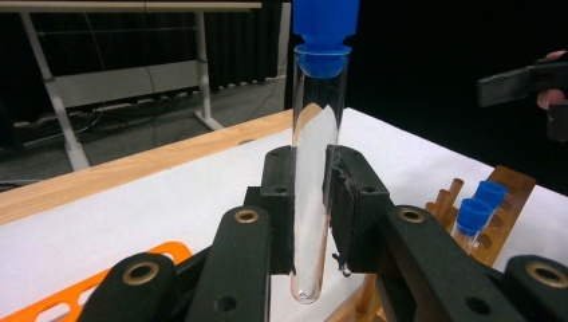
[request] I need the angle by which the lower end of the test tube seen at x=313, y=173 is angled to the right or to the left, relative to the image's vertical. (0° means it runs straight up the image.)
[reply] 3 deg left.
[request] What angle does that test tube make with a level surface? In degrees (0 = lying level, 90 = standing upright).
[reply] 85 deg.
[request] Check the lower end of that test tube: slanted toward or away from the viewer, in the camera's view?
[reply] Away.
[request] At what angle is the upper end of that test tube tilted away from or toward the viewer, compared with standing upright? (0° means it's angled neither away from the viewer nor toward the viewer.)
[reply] 2 deg away.
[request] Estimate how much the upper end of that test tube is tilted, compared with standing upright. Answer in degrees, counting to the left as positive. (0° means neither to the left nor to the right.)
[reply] 5
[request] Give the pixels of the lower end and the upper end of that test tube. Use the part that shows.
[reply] x=307, y=303 and x=318, y=46
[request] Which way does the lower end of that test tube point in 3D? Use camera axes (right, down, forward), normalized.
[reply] (0.01, 0.88, 0.48)
